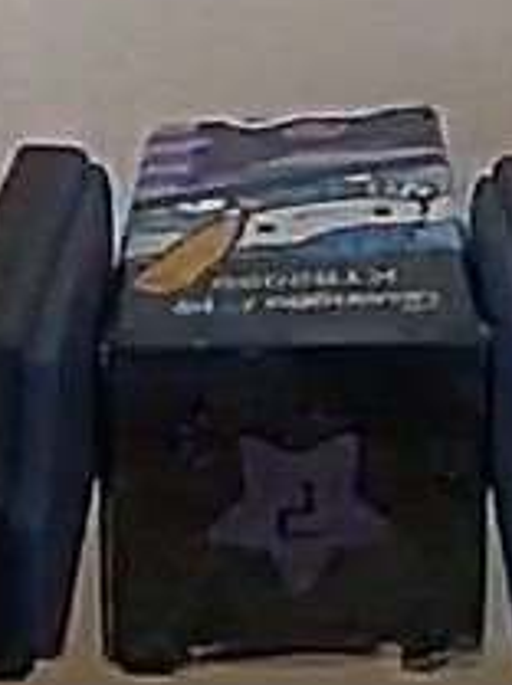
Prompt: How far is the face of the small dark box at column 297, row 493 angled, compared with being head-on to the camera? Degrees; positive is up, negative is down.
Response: -31

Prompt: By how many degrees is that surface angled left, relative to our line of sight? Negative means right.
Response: -2

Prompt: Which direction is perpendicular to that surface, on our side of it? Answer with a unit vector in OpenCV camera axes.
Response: (0.01, 0.45, -0.89)

